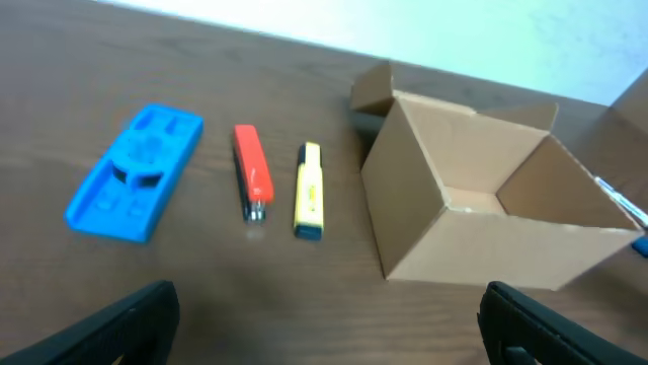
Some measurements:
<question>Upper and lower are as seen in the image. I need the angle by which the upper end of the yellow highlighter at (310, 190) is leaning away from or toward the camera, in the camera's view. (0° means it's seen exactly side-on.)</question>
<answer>44° away.</answer>
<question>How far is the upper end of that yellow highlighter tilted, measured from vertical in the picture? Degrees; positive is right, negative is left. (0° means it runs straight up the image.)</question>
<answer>-1</answer>
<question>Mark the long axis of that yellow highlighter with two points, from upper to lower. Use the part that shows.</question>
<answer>(309, 142) and (310, 239)</answer>
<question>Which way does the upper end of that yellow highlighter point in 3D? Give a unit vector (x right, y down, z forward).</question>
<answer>x=-0.04, y=-0.72, z=0.70</answer>
